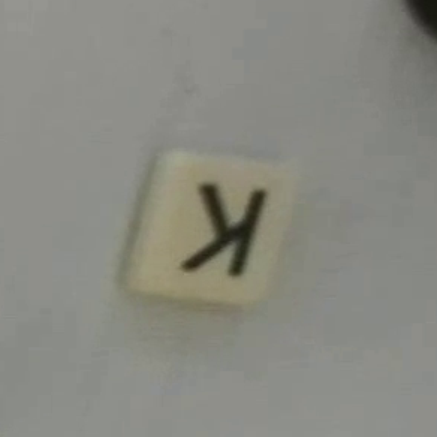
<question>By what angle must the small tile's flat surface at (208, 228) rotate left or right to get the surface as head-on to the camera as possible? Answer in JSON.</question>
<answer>{"turn": "left", "degrees": 28}</answer>
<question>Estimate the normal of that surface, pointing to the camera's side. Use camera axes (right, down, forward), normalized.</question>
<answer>x=0.47, y=0.09, z=-0.88</answer>
